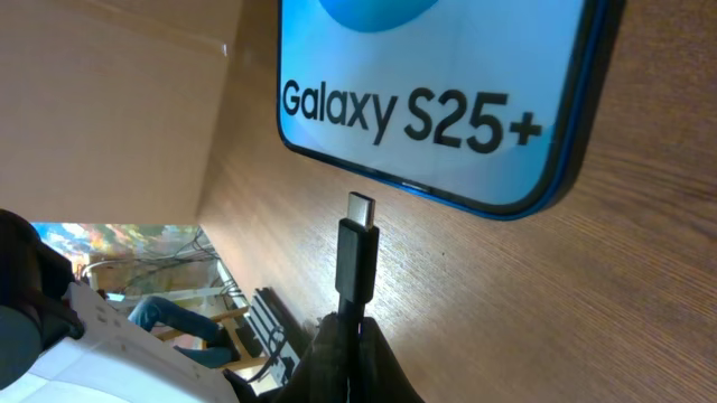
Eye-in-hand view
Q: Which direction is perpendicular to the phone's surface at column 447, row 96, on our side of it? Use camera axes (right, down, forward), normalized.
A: x=-0.74, y=0.12, z=-0.67
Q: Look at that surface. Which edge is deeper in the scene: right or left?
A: The left edge.
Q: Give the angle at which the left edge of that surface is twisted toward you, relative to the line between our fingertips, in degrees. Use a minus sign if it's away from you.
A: -48
